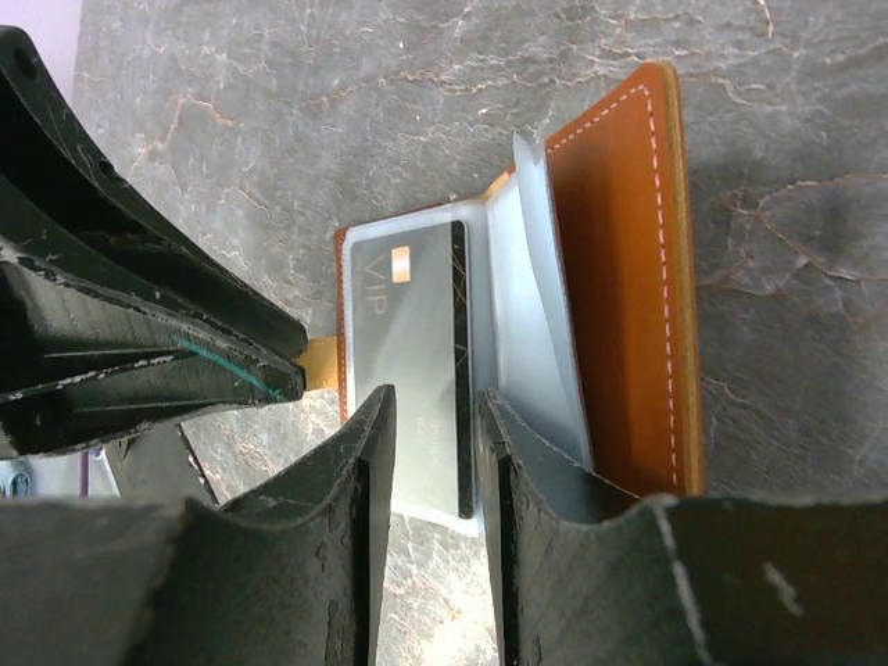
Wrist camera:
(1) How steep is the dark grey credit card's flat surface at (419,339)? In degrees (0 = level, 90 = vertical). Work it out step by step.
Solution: Normal (right, down, forward): (-0.63, 0.06, -0.77)
Up: (-0.69, 0.02, -0.72)
Result: 5°
